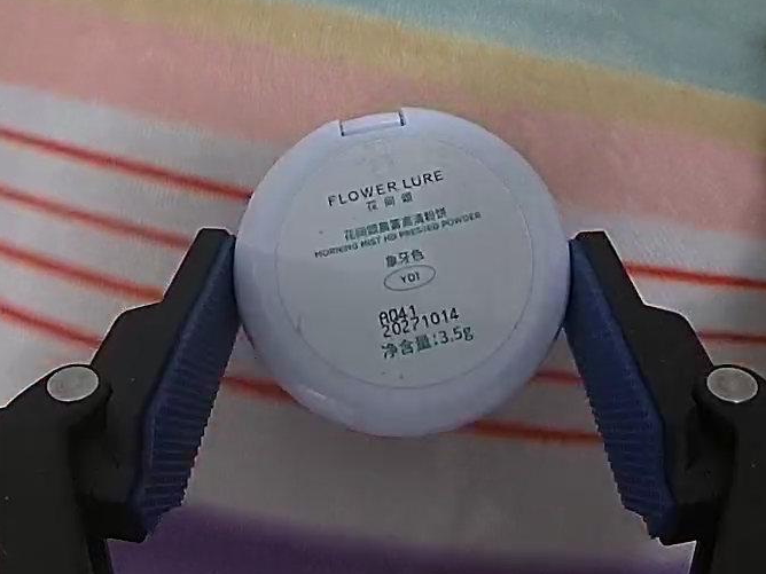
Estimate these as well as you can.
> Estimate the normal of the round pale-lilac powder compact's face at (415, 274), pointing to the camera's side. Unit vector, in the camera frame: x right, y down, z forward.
(0.02, -0.14, -0.99)
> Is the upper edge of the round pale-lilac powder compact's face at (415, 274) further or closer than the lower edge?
further
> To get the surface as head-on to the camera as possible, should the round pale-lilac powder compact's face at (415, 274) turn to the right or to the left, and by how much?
turn it 4° to the left
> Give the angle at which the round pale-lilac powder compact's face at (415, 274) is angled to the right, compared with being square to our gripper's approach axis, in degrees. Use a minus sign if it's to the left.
2
